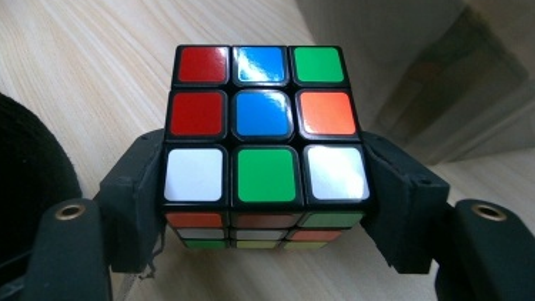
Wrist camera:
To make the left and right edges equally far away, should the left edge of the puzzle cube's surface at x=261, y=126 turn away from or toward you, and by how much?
Turn it 5° away from me

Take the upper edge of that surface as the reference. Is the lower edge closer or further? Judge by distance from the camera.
Closer

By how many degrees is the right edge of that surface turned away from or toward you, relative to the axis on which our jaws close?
1° toward

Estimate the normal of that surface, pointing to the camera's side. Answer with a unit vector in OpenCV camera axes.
(0.09, -0.36, -0.93)

